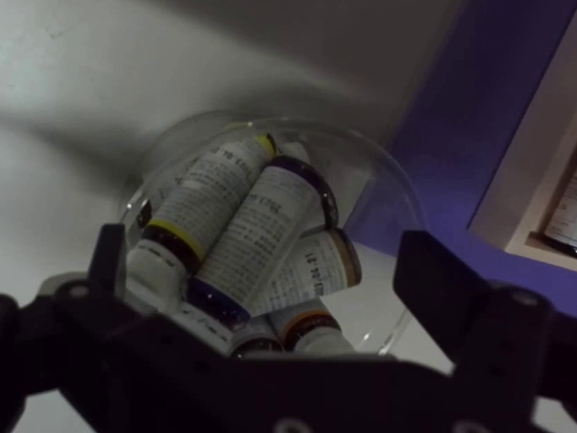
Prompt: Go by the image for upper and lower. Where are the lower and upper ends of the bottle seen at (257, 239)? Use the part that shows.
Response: (208, 314) and (307, 164)

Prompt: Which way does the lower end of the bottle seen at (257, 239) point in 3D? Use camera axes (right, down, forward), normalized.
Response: (-0.50, 0.80, -0.33)

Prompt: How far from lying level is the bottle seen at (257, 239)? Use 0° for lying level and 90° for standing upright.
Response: 23°

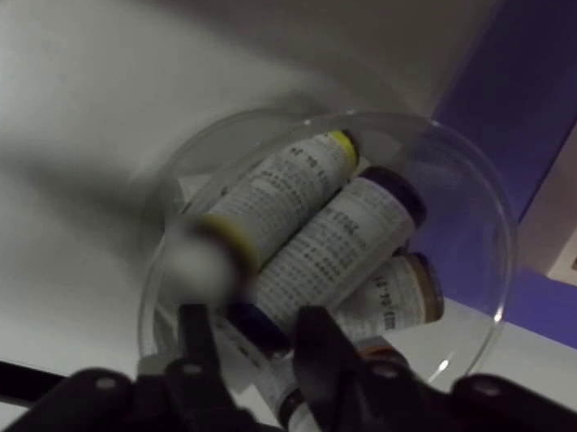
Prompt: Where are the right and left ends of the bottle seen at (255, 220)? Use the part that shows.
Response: (349, 134) and (168, 298)

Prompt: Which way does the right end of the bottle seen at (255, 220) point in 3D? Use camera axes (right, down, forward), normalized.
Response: (0.64, -0.61, 0.47)

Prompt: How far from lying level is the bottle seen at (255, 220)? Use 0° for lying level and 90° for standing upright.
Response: 21°

